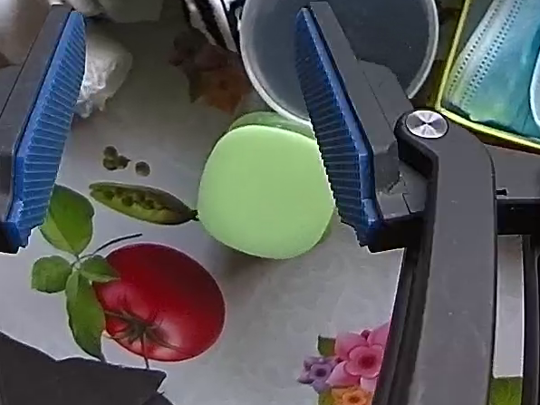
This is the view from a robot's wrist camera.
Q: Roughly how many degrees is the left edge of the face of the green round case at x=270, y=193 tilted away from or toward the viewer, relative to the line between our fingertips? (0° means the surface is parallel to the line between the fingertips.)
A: 18° away from the viewer
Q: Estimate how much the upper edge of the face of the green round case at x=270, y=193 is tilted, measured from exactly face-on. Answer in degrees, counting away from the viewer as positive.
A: -10
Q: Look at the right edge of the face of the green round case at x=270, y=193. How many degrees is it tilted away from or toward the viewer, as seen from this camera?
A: 10° toward the viewer
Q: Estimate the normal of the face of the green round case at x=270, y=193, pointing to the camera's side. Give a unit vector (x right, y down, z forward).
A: x=-0.17, y=0.18, z=-0.97
